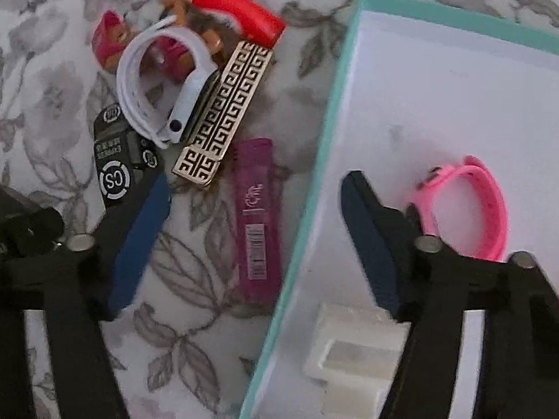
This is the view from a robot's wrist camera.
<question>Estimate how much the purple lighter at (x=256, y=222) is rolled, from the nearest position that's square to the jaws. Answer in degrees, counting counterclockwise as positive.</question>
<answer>3</answer>
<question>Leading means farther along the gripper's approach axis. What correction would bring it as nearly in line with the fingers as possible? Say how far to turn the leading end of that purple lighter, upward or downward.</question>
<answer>Turn it down by 49°.</answer>
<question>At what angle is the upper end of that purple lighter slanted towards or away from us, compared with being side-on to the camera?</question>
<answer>Away by 3°.</answer>
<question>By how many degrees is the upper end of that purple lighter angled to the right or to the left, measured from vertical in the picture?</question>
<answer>Left by 3°.</answer>
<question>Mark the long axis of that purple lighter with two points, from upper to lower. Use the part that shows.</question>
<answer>(x=252, y=138) and (x=260, y=304)</answer>
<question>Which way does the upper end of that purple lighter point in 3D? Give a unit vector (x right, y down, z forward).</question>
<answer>[-0.07, -0.99, 0.09]</answer>
